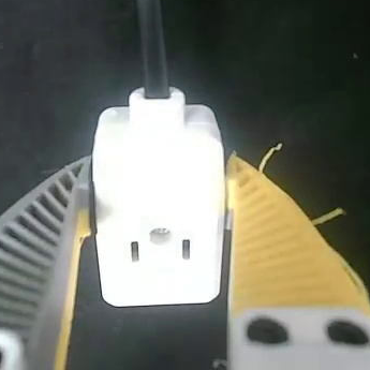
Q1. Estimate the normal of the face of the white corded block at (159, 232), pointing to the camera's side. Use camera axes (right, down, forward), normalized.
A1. x=0.07, y=0.55, z=-0.83

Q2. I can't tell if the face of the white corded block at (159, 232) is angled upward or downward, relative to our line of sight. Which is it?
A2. Down

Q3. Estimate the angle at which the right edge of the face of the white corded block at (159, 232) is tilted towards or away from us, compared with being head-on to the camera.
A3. Away by 2°

